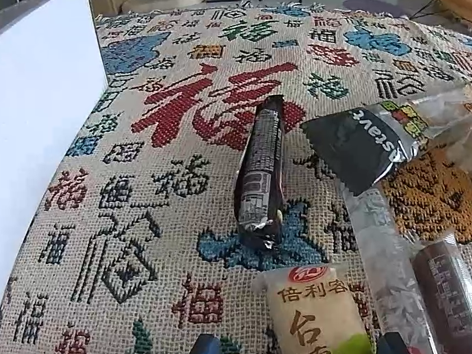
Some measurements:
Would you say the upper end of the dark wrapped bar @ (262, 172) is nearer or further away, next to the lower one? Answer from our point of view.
Further away.

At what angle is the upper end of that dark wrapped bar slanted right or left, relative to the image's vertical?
Right by 5 deg.

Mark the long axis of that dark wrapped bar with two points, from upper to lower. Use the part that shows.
(270, 93) and (255, 252)

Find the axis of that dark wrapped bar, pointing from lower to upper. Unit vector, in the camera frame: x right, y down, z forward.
(0.11, -0.69, 0.71)

